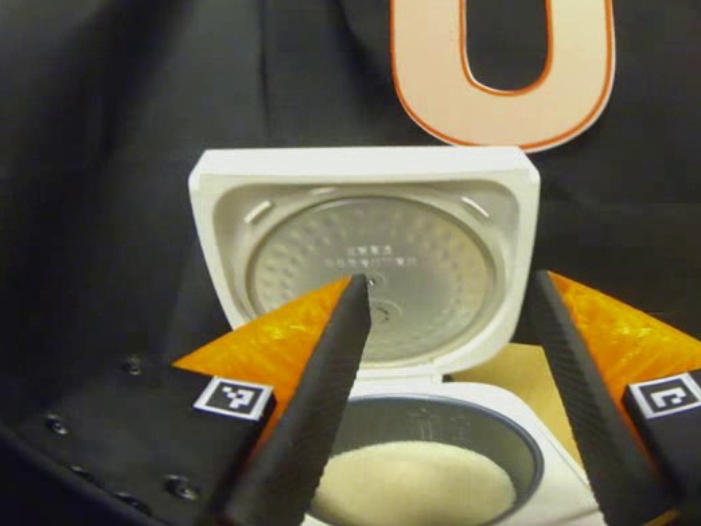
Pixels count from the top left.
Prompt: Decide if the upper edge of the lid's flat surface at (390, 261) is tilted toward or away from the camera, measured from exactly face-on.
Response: toward

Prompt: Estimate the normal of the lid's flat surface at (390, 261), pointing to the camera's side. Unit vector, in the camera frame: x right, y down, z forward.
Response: (0.02, 0.61, -0.80)

